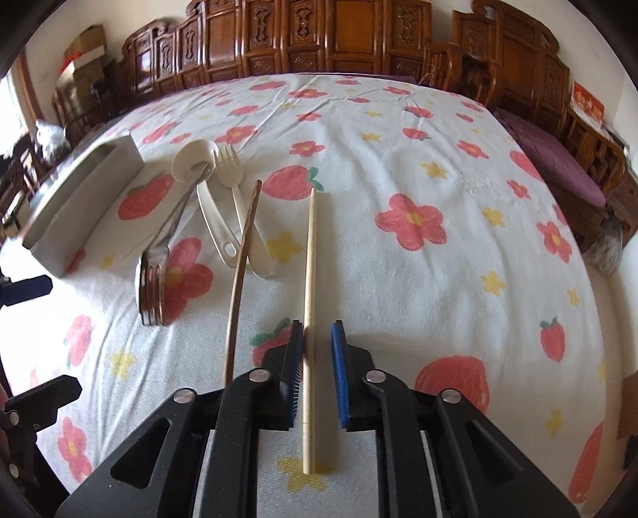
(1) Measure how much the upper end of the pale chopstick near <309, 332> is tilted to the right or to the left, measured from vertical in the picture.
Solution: right by 1 degree
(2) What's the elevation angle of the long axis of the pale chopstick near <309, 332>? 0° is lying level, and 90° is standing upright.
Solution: 0 degrees
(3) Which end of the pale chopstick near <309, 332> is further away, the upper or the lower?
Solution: upper
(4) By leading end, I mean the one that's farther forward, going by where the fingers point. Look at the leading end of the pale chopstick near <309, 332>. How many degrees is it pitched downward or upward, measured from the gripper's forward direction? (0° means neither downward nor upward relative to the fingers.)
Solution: up by 42 degrees
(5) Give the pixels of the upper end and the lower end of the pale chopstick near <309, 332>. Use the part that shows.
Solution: <313, 188> and <308, 474>
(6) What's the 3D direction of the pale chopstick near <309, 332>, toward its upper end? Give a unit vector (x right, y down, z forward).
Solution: (0.00, -0.82, 0.58)
